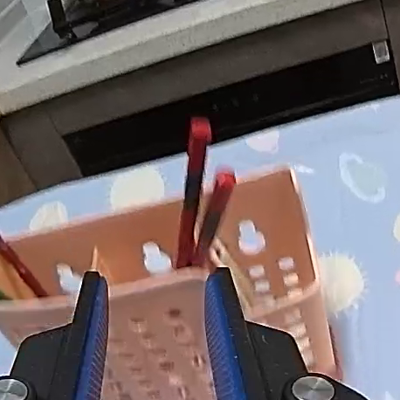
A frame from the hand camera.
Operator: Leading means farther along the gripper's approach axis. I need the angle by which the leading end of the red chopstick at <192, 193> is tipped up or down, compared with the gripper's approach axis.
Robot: 69° down
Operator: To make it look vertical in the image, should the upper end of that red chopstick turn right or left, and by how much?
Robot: turn it 8° left
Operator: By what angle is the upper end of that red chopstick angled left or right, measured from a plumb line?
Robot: 23° right
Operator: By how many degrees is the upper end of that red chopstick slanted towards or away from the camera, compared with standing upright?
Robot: 10° towards
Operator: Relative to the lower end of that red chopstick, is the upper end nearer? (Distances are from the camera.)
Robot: yes
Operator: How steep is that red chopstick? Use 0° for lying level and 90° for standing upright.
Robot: 65°
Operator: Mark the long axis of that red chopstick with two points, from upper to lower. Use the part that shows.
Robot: <202, 117> and <182, 268>
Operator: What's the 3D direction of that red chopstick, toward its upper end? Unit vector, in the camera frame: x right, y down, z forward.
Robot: (0.11, -0.76, -0.64)
